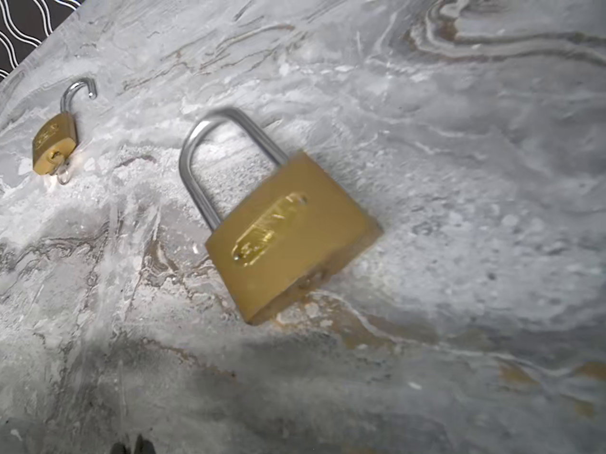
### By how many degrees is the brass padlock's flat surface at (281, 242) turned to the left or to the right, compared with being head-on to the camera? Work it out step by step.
Normal (right, down, forward): (-0.28, -0.38, -0.88)
Result: to the left by 20°

